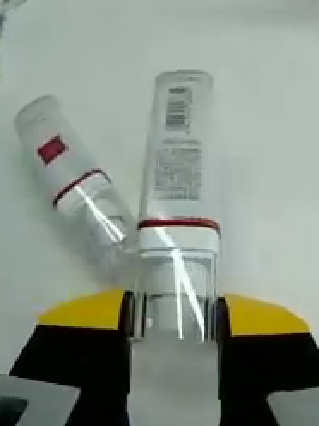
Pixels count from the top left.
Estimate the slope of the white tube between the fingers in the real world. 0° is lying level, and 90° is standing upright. 0°.
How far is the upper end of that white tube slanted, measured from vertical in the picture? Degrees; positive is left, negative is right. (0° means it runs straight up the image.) -1
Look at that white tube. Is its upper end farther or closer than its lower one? Farther.
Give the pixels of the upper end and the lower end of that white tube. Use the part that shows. (180, 71) and (174, 340)
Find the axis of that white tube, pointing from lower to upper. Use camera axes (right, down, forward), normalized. [0.05, -0.88, 0.48]
